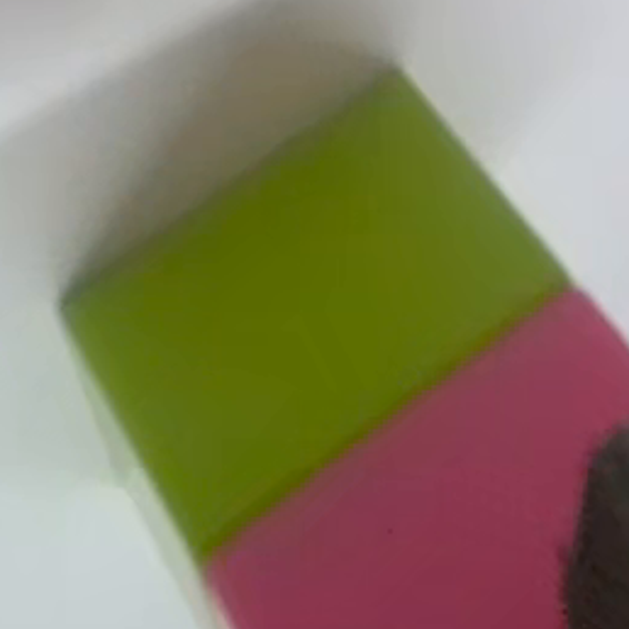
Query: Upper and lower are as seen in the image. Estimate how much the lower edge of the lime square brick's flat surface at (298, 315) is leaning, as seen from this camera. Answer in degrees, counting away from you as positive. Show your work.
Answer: Normal (right, down, forward): x=-0.12, y=-0.34, z=-0.93
Result: -20
